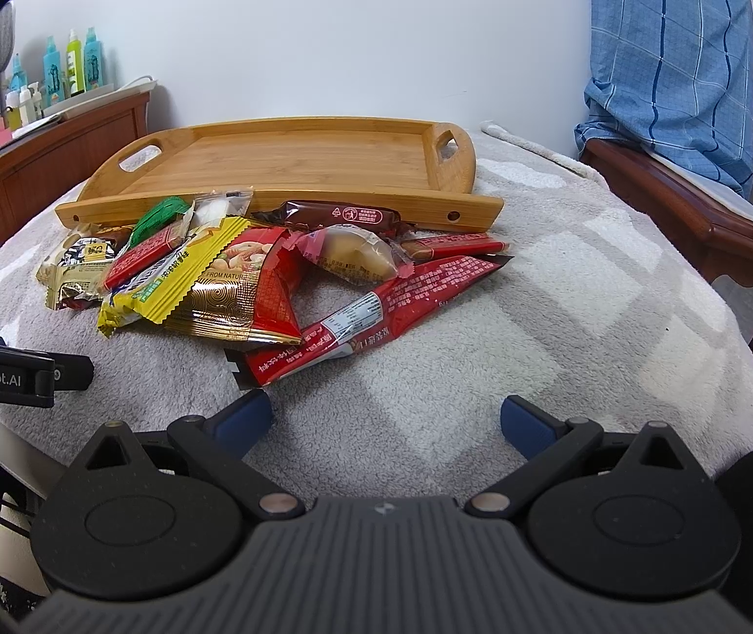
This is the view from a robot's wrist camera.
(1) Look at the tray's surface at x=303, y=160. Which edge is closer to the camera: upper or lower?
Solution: lower
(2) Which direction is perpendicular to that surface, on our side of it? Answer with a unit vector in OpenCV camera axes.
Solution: (0.03, -0.74, -0.67)
